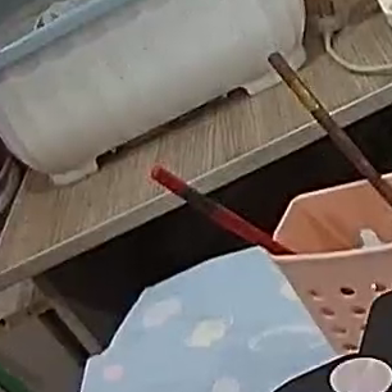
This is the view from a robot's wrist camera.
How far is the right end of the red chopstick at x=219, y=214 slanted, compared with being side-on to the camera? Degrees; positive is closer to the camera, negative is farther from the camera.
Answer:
-24
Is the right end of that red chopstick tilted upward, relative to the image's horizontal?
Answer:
no
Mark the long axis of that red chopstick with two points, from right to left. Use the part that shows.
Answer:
x=290, y=257 and x=150, y=169
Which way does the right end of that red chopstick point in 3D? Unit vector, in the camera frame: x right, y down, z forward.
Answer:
(0.79, 0.49, 0.36)
